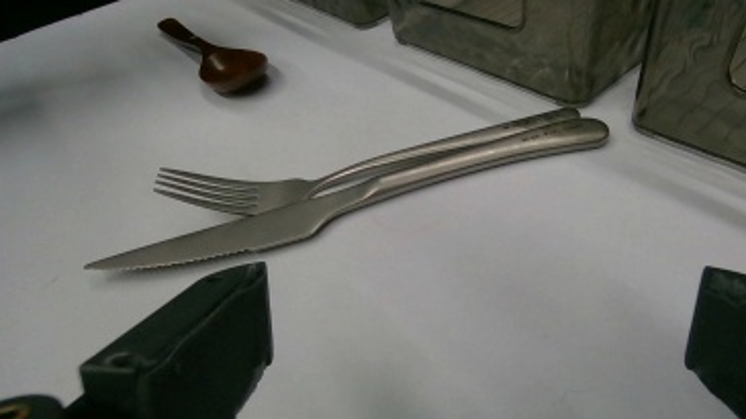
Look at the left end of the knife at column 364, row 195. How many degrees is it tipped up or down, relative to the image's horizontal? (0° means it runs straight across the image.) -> down by 18 degrees
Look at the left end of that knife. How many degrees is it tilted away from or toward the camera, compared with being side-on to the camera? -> away by 2 degrees
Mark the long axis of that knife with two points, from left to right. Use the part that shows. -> column 92, row 282 and column 605, row 119
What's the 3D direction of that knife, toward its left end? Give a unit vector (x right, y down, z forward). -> (-0.95, 0.31, 0.02)
